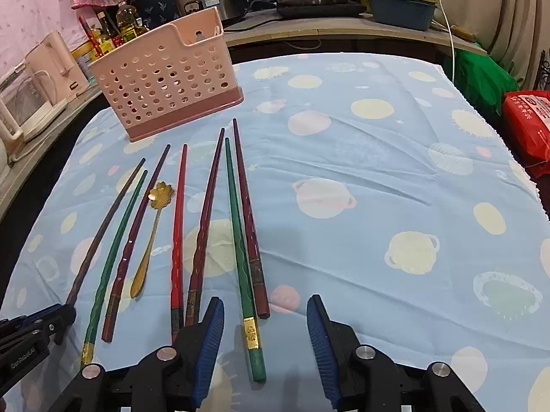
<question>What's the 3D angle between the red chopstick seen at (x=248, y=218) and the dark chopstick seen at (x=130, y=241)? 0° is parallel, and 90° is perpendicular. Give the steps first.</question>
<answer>Ends: lower (x=264, y=319); upper (x=234, y=118)
Axis, upper to lower (right, down, forward): x=0.17, y=0.72, z=-0.68
Other ends: upper (x=169, y=144); lower (x=106, y=341)
Other axis, lower to upper: x=-0.01, y=-0.75, z=0.66
Result: 10°</answer>
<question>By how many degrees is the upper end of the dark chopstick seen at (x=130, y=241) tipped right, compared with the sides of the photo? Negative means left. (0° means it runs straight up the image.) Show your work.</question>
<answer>Ends: upper (x=169, y=144); lower (x=106, y=341)
Result: 18</answer>
